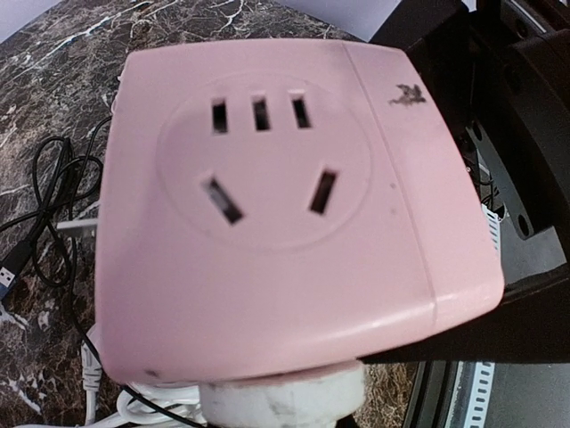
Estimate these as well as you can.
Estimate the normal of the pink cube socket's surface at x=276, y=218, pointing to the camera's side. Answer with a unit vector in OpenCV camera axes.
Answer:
[0.11, -0.40, -0.91]
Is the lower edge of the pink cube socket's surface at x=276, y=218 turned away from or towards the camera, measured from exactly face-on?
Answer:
Towards the camera
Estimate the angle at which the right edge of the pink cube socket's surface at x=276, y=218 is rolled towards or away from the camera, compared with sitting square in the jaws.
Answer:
Away from the camera by 6°
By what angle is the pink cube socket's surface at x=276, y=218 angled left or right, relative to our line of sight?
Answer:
Right by 5°
